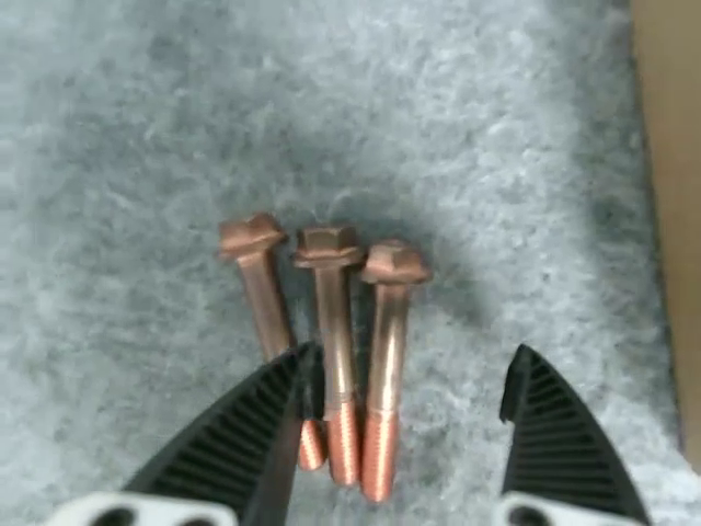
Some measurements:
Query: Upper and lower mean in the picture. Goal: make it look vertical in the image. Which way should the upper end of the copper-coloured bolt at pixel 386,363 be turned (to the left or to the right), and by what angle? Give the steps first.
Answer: Ends: upper 399,240; lower 372,501
Result: turn it left by 6°
